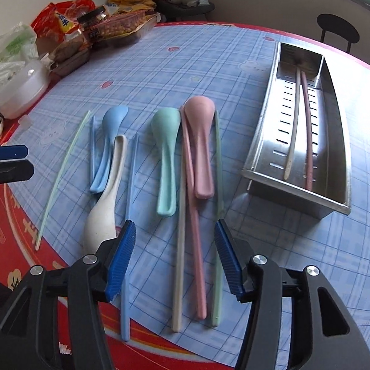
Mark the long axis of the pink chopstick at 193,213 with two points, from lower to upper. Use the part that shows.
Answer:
201,319 and 181,106
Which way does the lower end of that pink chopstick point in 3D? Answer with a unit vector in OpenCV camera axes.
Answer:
x=0.08, y=0.90, z=-0.42
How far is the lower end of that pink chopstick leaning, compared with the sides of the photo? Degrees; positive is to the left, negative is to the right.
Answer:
-5
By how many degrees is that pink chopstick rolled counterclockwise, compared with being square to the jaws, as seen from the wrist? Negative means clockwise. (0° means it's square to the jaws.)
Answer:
4
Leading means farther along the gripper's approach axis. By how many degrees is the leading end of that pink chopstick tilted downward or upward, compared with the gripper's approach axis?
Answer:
47 degrees upward
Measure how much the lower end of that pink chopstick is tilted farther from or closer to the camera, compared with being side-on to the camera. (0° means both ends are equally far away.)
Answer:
23 degrees closer to the camera
